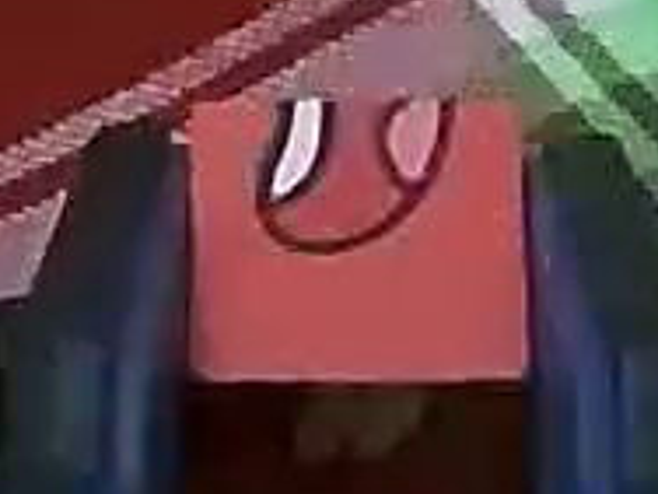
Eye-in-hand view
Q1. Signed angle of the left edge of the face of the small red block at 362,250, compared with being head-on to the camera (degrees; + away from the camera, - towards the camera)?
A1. 5

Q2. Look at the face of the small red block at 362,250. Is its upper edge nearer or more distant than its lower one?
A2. more distant

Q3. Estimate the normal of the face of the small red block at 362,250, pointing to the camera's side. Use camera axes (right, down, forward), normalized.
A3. (-0.08, -0.67, -0.74)

